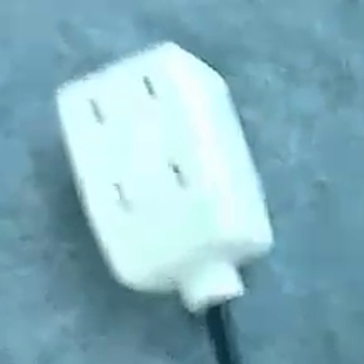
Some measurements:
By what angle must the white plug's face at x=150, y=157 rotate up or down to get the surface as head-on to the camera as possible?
turn it down by 20°
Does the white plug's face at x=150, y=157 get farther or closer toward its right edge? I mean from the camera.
closer
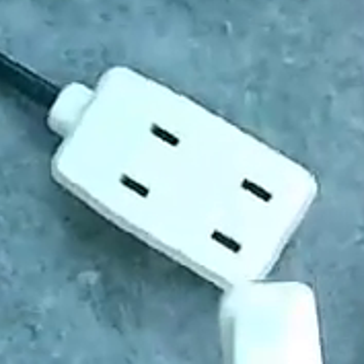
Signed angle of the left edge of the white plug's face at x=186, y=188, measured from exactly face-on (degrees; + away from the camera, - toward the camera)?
10
